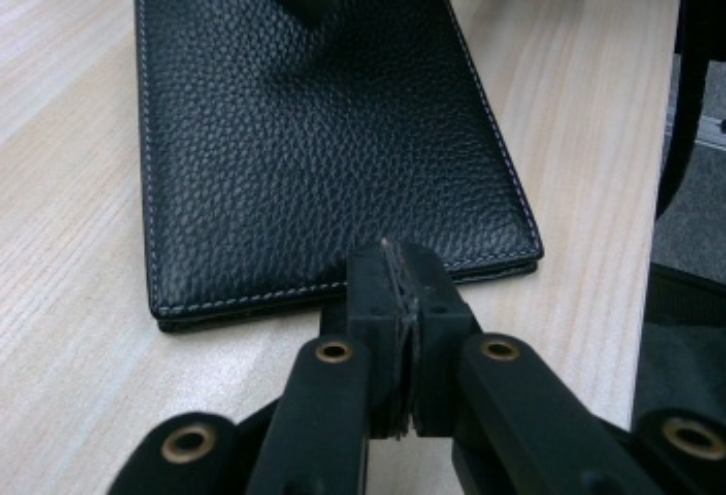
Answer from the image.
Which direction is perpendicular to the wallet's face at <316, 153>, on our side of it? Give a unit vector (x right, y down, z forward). x=0.09, y=-0.40, z=-0.91
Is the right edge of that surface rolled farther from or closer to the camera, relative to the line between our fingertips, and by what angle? 4 degrees farther
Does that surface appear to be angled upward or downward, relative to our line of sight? up
